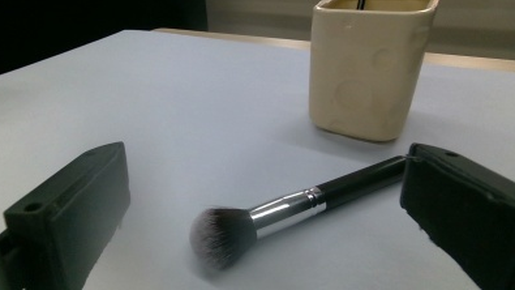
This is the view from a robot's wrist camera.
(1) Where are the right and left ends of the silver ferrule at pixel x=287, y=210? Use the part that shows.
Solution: x=322, y=195 and x=252, y=224
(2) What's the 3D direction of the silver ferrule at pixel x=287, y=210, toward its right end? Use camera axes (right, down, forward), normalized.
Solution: x=0.89, y=-0.29, z=0.36
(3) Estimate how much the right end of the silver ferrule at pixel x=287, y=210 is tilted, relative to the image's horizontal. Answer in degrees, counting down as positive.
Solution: -23
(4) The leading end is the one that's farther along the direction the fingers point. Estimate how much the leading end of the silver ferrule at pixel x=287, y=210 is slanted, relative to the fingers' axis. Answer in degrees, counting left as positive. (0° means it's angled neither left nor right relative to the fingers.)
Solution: -68
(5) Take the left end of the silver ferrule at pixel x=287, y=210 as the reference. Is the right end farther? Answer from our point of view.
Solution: yes
